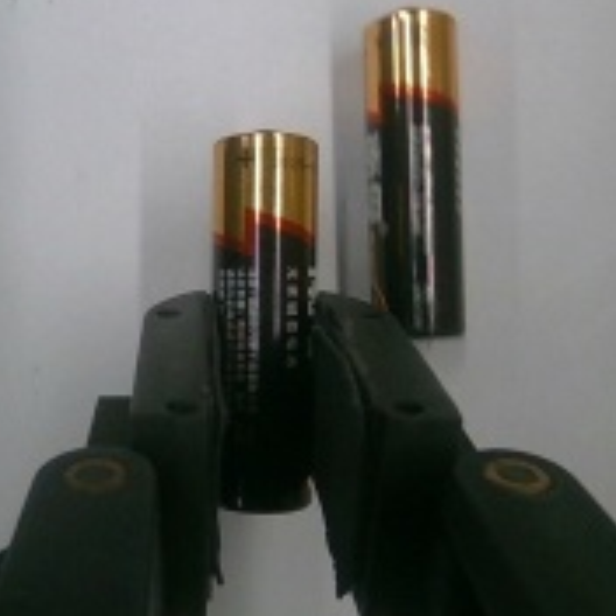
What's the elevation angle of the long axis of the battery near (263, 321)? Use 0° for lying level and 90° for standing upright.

0 deg

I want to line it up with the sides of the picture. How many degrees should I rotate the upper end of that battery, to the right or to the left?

0 deg

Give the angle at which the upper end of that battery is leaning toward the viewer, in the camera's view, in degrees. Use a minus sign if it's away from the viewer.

0

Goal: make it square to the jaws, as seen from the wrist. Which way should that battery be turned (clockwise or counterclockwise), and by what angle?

turn it clockwise by 1 deg

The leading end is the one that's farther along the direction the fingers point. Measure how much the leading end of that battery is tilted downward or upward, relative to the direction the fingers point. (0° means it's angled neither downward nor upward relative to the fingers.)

upward by 73 deg

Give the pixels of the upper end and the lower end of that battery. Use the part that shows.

(262, 131) and (263, 509)

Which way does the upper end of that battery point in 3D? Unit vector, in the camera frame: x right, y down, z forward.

(0.00, -1.00, 0.02)

